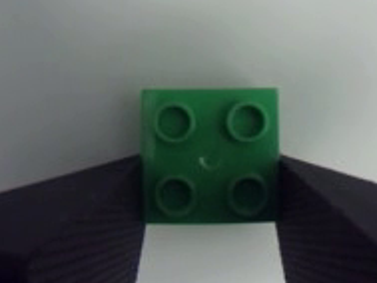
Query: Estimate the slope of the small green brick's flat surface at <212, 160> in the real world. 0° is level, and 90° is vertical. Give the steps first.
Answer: Normal (right, down, forward): (-0.03, 0.10, -0.99)
Up: (0.01, -0.01, -1.00)
Result: 7°.
